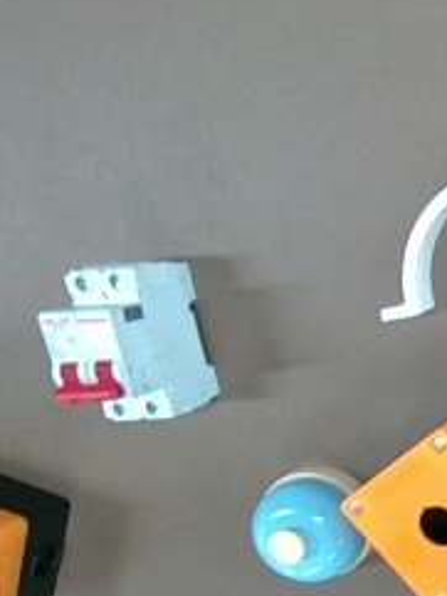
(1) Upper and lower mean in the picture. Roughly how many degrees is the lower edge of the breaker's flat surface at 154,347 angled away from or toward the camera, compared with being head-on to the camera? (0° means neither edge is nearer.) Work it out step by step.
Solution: Normal (right, down, forward): [0.80, -0.13, -0.58]
Result: toward the camera by 10 degrees
